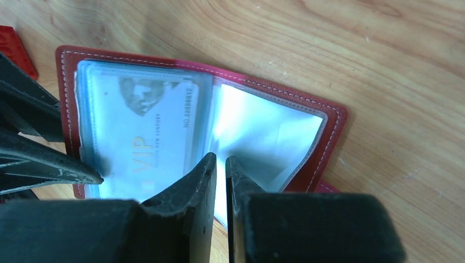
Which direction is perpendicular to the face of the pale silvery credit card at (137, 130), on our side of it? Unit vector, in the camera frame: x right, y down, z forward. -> x=0.18, y=0.47, z=-0.86
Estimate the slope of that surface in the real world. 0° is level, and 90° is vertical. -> 42 degrees
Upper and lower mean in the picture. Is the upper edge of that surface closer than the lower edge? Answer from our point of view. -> yes
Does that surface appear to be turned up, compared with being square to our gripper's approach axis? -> yes
